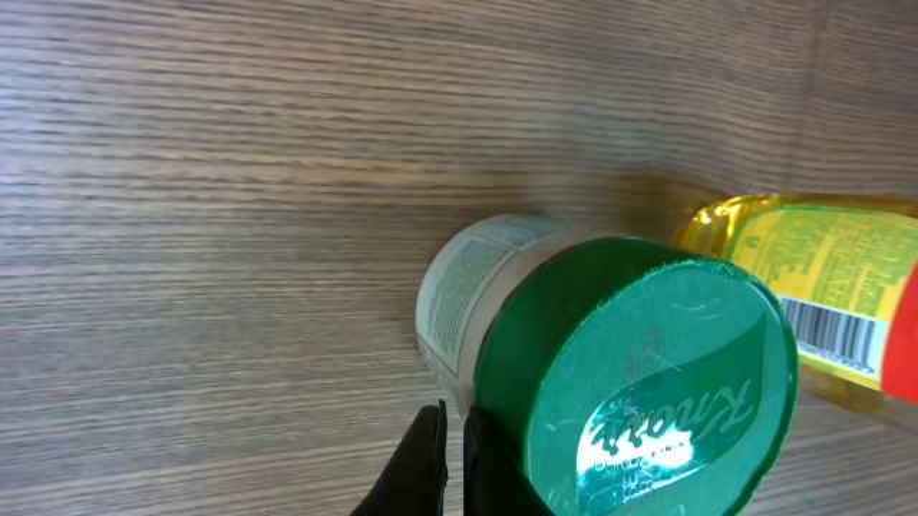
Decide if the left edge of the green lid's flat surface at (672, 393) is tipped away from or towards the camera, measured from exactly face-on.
towards the camera
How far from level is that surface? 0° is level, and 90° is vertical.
2°
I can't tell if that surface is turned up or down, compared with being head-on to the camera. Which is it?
down
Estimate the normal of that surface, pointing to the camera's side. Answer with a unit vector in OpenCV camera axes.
(0.33, 0.16, -0.93)
